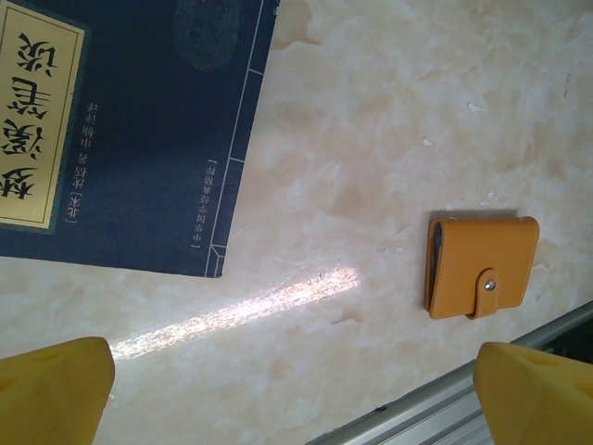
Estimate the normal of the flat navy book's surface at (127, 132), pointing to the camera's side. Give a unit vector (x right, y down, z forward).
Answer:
[0.46, 0.16, -0.87]
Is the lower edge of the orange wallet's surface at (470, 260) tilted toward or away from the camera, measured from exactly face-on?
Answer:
Away from the camera.
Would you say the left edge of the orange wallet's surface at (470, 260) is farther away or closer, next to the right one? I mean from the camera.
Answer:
Closer.
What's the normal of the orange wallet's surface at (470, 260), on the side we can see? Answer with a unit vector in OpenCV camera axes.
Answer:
[0.39, 0.17, -0.91]
